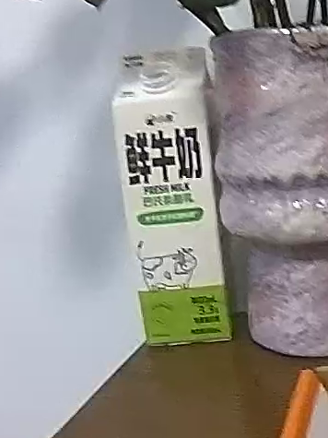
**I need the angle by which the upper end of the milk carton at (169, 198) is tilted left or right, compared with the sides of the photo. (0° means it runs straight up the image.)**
Left by 6 degrees

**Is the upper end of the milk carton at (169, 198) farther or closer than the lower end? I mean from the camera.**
Closer

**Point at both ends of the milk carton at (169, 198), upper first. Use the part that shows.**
(156, 51) and (188, 345)

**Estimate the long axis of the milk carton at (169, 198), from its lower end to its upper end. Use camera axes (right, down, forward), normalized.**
x=-0.12, y=-0.97, z=-0.20

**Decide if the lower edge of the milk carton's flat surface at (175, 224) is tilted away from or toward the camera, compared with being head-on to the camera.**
Away from the camera

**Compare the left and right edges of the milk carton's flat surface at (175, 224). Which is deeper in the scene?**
The left edge

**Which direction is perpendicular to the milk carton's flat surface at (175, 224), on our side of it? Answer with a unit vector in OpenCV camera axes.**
x=-0.19, y=0.23, z=-0.95

